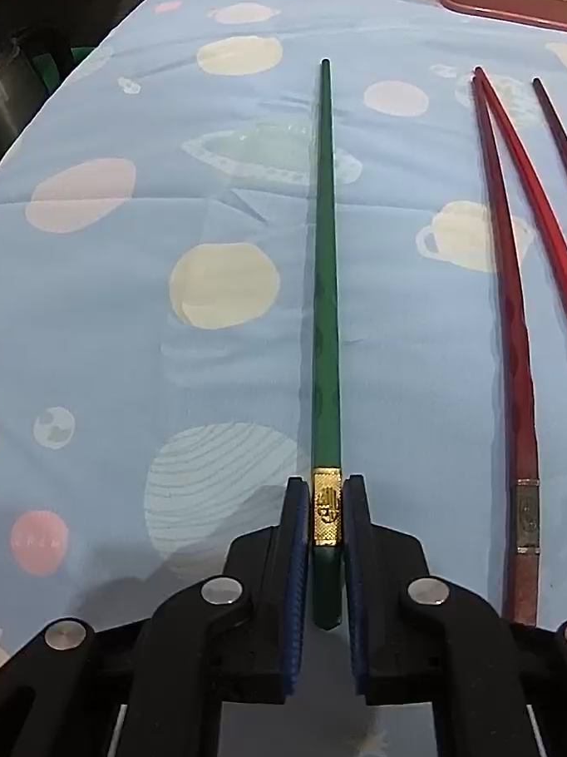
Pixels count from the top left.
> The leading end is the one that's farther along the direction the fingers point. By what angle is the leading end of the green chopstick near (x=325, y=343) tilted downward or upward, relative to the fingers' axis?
46 degrees up
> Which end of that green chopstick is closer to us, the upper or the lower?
Lower
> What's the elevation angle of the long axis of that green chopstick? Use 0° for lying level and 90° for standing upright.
0 degrees
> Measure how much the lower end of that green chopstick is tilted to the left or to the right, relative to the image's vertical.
0 degrees
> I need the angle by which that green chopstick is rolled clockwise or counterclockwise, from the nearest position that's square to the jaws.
0 degrees
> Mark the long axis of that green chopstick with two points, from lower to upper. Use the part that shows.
(x=326, y=628) and (x=324, y=59)
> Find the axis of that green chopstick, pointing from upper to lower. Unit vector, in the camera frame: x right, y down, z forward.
(-0.04, 0.89, -0.45)
